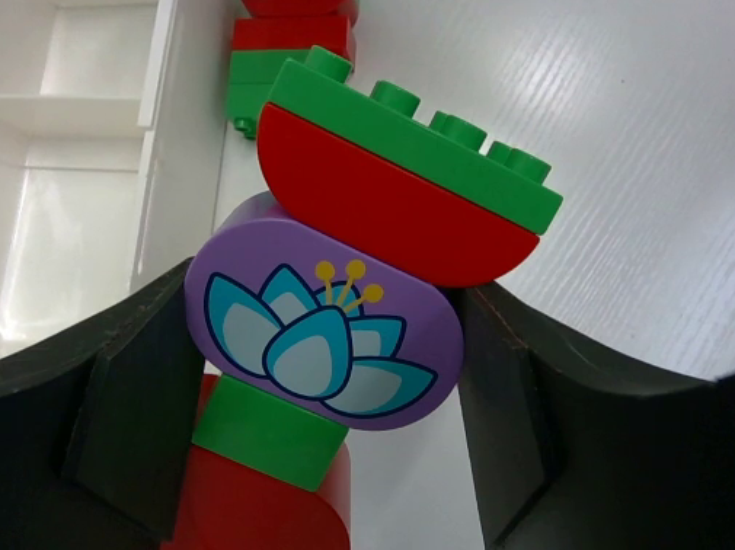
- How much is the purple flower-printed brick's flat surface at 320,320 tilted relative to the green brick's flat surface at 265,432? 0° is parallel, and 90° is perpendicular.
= 6 degrees
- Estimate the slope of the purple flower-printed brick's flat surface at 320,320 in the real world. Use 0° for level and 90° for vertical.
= 28 degrees
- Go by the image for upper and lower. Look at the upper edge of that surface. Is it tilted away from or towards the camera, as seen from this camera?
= towards
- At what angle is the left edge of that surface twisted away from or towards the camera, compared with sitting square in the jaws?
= away by 1 degree
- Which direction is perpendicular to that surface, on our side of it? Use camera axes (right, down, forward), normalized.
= (0.01, 0.38, -0.93)
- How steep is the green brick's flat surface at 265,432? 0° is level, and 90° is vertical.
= 23 degrees
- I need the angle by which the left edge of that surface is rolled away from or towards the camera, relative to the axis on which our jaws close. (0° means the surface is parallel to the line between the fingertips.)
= away by 1 degree
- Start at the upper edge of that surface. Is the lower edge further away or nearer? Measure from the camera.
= further away
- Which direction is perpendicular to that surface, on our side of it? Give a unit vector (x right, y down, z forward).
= (0.01, 0.29, -0.96)
